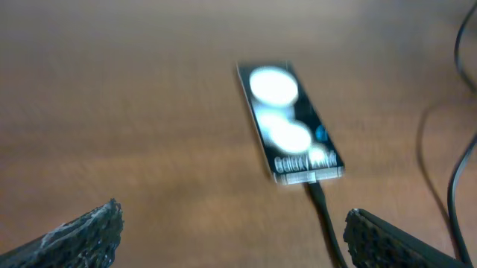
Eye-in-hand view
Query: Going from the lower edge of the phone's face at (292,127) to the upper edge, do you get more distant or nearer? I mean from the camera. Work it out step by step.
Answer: Normal (right, down, forward): (0.11, -0.62, -0.78)
Result: More distant.
